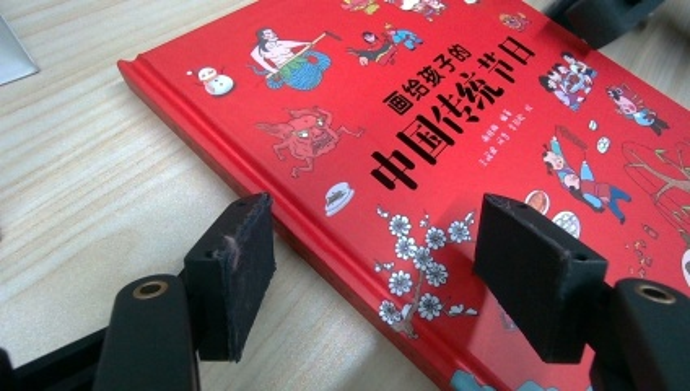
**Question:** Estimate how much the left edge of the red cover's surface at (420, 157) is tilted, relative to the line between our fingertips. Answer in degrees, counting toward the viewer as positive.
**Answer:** 10

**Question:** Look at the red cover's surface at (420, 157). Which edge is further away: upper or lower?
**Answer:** Upper

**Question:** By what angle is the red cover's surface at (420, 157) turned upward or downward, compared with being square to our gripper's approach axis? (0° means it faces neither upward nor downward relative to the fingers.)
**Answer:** 44° up

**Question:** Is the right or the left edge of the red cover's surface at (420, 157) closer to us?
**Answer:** Left

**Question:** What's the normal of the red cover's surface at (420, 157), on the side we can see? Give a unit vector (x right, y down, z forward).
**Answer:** x=0.17, y=-0.44, z=-0.88

